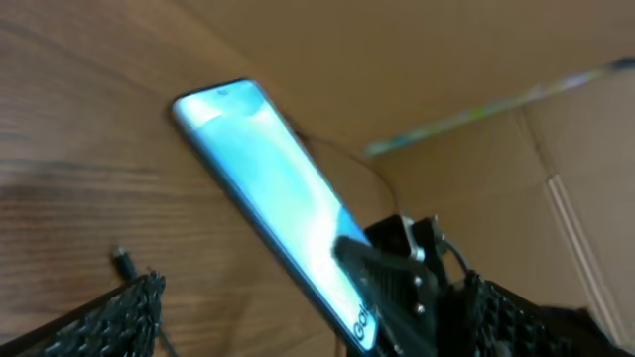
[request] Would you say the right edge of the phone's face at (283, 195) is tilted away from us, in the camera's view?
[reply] yes
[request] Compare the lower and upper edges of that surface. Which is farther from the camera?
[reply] upper
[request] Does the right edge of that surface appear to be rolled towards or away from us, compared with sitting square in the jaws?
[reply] away
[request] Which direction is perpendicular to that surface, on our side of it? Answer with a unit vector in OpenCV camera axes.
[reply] x=0.74, y=-0.44, z=-0.51
